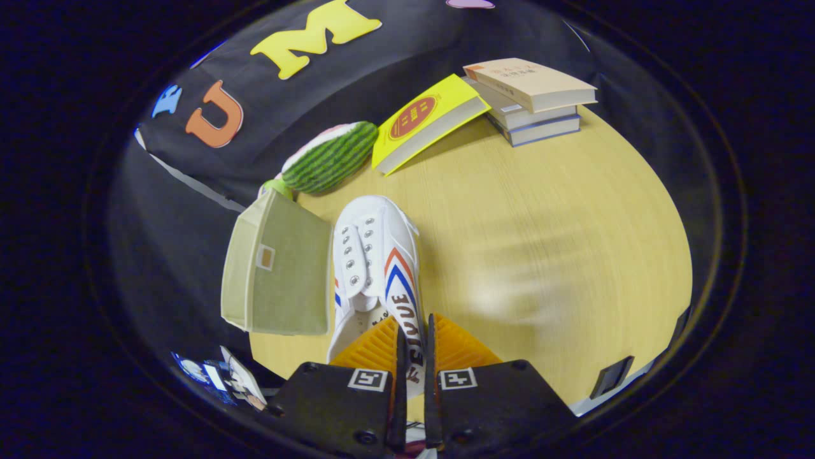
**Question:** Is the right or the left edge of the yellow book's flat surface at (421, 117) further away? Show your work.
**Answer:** Normal (right, down, forward): (-0.72, -0.24, -0.66)
Result: the left edge

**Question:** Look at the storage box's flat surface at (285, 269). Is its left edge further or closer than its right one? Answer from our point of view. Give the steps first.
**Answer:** Normal (right, down, forward): (0.88, -0.26, -0.39)
Result: closer

